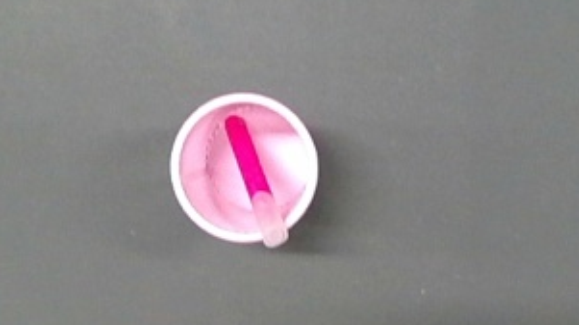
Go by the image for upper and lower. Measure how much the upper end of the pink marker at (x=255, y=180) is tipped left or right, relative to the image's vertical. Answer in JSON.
{"direction": "left", "degrees": 19}
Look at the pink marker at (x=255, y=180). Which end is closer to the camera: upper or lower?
the lower end
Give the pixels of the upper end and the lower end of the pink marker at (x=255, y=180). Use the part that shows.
(x=231, y=114) and (x=278, y=245)
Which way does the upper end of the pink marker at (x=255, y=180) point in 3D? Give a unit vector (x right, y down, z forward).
[-0.32, -0.85, 0.43]
